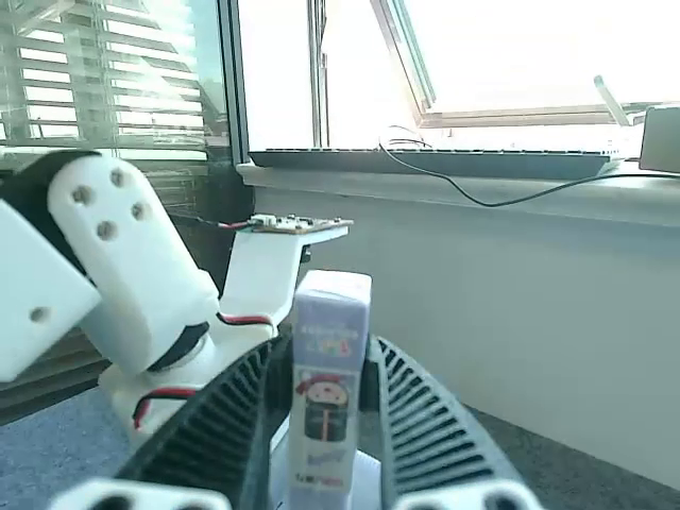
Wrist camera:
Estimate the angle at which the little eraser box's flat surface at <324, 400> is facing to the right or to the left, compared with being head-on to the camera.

11° to the left.

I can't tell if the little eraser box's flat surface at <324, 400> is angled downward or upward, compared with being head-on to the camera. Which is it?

Downward.

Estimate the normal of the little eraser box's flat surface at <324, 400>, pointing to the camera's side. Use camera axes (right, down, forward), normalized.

[-0.13, 0.27, -0.95]

